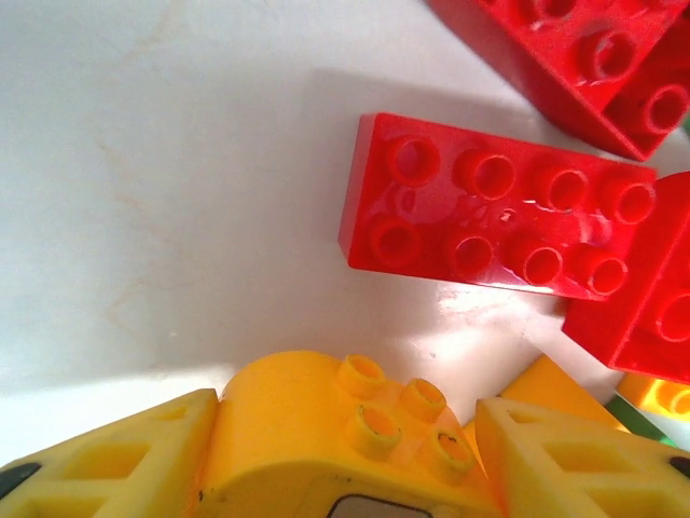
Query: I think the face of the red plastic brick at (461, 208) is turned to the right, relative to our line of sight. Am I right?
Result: yes
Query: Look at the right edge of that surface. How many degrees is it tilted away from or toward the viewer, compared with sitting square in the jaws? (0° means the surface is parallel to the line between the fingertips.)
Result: away by 8 degrees
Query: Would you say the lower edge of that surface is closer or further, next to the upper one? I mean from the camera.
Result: further
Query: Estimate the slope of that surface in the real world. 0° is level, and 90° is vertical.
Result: 3 degrees
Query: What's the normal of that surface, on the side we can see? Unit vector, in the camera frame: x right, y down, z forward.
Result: x=0.13, y=0.26, z=-0.96
